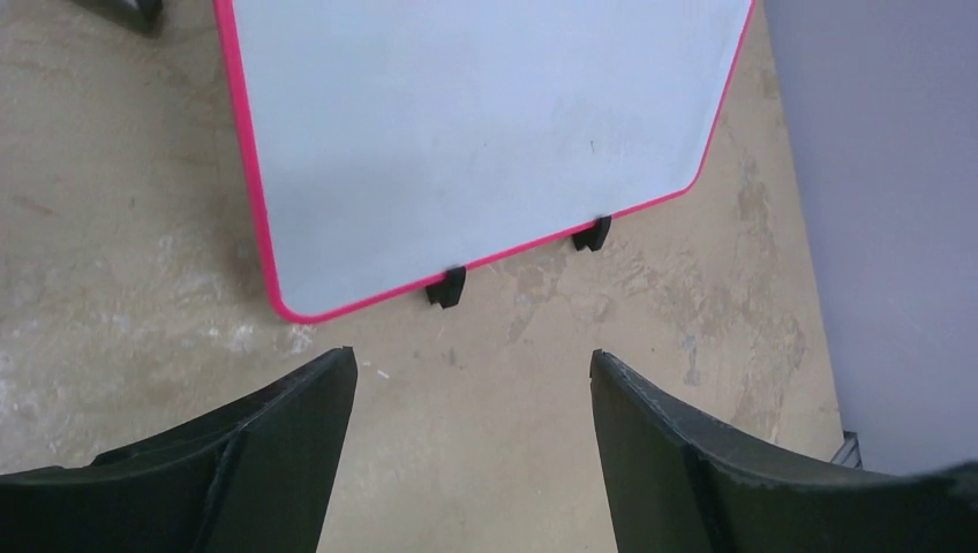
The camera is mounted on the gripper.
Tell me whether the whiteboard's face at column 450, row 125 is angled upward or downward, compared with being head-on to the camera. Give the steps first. Normal (right, down, forward): (0.64, 0.45, -0.62)
Result: down
